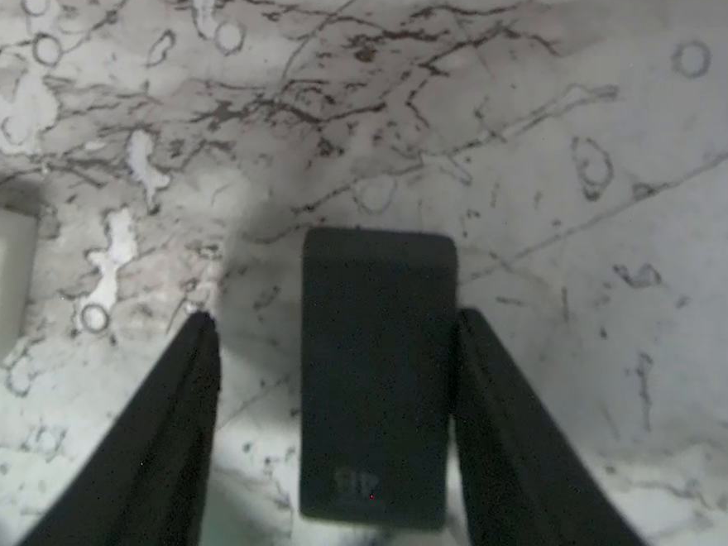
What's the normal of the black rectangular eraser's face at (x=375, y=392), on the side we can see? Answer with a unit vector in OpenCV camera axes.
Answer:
x=0.02, y=0.36, z=-0.93
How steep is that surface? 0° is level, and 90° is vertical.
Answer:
8 degrees
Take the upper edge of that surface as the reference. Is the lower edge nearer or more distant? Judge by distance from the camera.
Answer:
More distant
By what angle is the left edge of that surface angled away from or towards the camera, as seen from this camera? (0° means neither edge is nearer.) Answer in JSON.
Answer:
{"direction": "towards", "degrees": 3}
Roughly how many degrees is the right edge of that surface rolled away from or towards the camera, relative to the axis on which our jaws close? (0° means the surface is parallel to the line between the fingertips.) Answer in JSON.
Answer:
{"direction": "towards", "degrees": 1}
